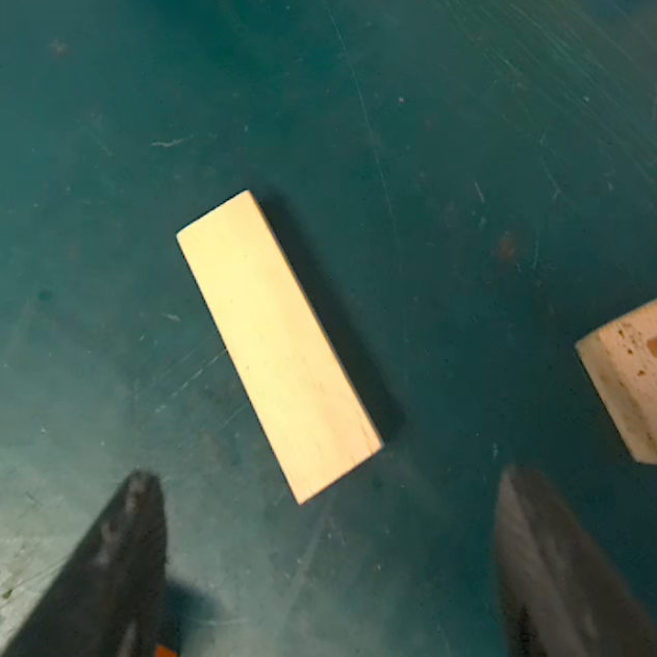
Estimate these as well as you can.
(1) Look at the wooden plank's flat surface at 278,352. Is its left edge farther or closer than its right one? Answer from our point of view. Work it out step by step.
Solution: Normal (right, down, forward): x=-0.10, y=-0.15, z=-0.98
Result: Farther.
